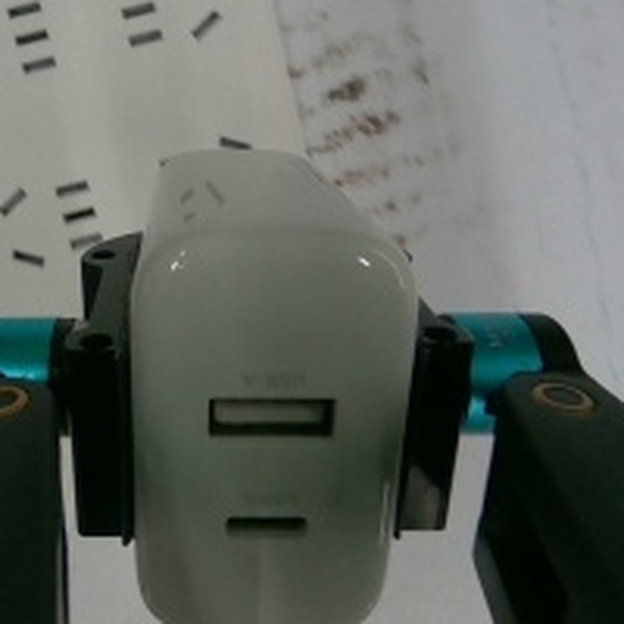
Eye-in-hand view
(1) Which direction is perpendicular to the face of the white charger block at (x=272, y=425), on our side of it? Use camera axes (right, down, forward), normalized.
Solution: [0.19, 0.35, -0.92]
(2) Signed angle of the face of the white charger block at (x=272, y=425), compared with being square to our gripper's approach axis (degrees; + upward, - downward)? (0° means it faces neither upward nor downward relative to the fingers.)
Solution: 2
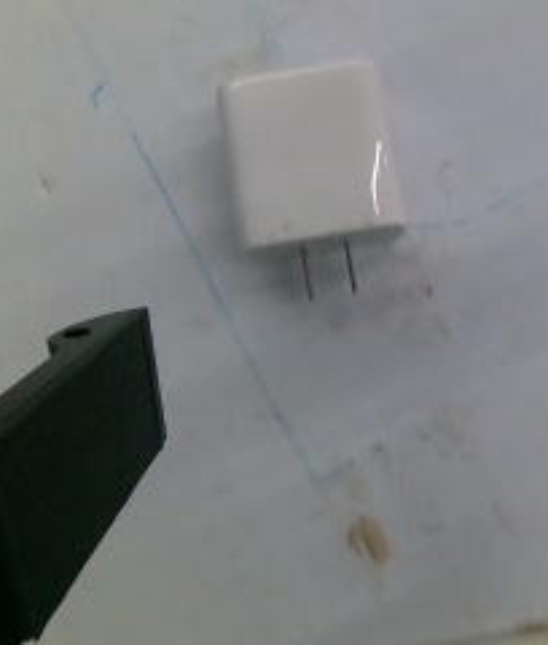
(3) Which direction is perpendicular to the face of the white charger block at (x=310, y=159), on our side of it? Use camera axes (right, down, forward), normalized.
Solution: [-0.17, -0.07, -0.98]
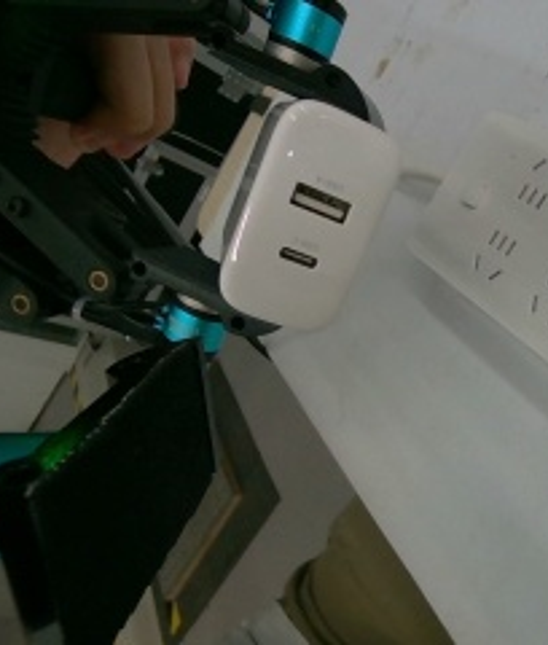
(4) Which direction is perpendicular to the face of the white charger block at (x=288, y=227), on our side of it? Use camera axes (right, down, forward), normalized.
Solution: [-0.04, 0.30, -0.95]
